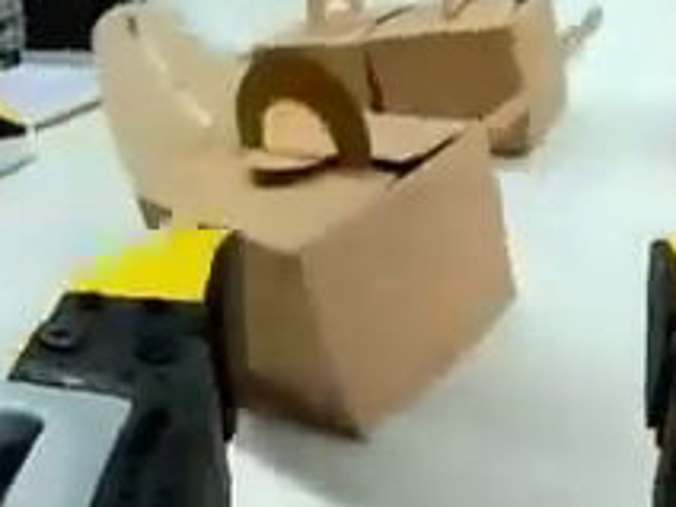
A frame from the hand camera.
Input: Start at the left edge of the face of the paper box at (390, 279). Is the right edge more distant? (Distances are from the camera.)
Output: Yes.
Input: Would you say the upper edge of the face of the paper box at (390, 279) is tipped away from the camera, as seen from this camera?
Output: No.
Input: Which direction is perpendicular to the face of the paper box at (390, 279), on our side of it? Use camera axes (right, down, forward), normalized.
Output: x=0.68, y=0.24, z=-0.69
